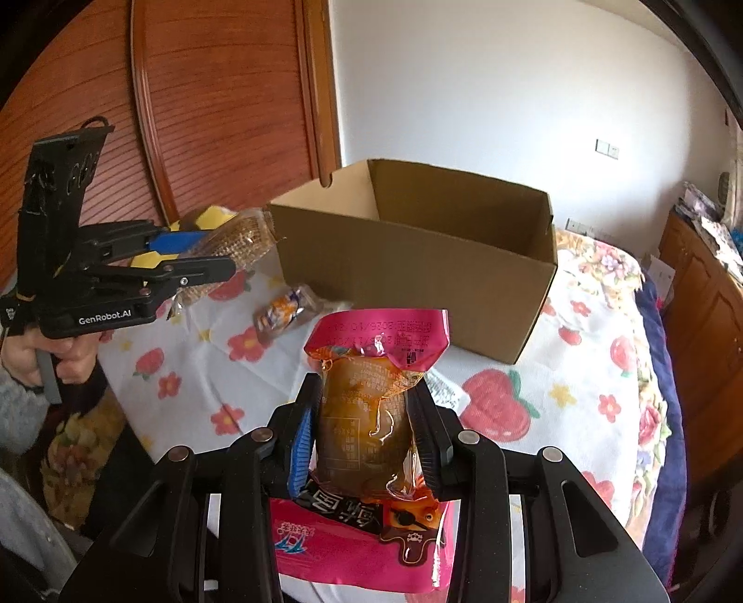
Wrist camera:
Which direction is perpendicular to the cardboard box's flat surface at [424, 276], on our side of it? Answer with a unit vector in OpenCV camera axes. [-0.48, 0.60, -0.64]
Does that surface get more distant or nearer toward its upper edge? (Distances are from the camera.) Nearer.
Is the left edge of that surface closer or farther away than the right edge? Farther away.
